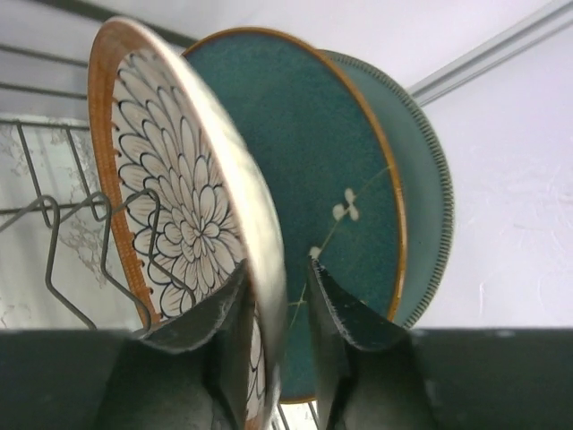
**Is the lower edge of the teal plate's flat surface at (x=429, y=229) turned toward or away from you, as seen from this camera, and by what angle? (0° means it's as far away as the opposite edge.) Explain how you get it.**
Normal (right, down, forward): [-0.56, 0.04, -0.83]
Result: Away by 5 deg

